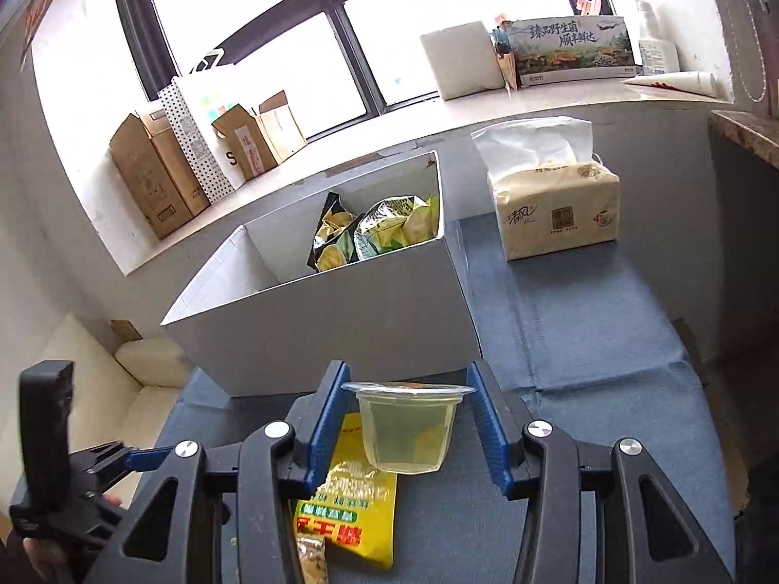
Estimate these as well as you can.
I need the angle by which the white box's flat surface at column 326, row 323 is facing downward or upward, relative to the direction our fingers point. downward by 24 deg
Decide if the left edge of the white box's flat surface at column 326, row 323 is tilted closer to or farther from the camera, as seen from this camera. farther from the camera
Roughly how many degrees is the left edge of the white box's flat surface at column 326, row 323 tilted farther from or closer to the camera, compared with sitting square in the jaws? farther from the camera by 3 deg
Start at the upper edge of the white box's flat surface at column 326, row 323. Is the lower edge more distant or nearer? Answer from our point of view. more distant
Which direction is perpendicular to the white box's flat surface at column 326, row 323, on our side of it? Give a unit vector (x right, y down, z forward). [-0.10, 0.64, -0.76]
